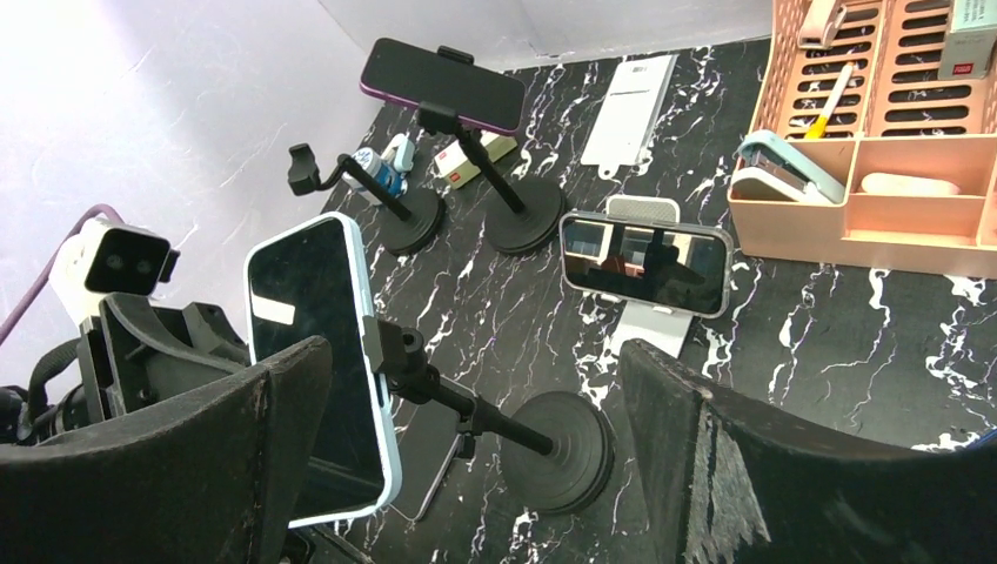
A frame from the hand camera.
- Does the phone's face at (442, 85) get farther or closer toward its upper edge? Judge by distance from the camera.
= Farther
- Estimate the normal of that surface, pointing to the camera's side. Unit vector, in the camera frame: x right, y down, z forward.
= (0.25, -0.39, -0.88)
